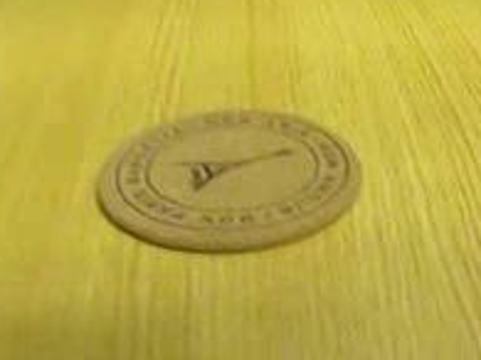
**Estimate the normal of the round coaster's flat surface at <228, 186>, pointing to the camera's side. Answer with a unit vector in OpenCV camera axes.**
[-0.04, -0.83, -0.56]

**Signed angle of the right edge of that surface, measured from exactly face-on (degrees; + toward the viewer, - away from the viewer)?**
5

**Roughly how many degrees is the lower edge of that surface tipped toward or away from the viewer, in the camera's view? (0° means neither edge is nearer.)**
56° toward

